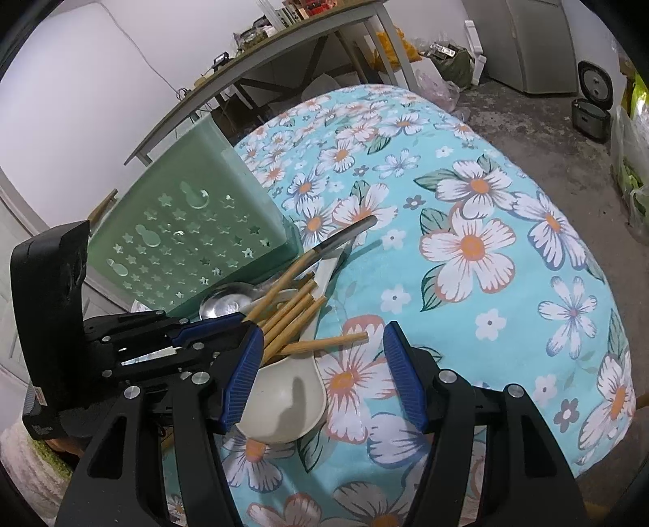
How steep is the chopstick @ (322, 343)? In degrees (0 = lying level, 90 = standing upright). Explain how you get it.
Ends: left (276, 351); right (367, 334)
Axis, right to left (right, down, forward): (-0.94, 0.26, 0.24)
Up: (-0.45, -0.54, -0.72)
Result: 6°

